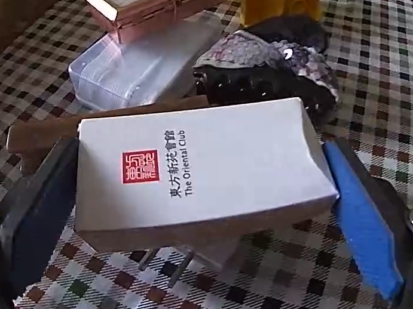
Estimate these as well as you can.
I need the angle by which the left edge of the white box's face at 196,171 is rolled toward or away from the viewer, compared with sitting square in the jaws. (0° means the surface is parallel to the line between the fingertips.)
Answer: away by 3°
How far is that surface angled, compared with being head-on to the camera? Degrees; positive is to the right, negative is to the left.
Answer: -3
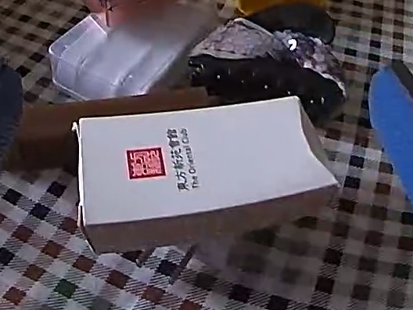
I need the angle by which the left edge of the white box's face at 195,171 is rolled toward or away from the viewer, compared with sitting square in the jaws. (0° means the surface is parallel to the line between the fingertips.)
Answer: toward by 1°
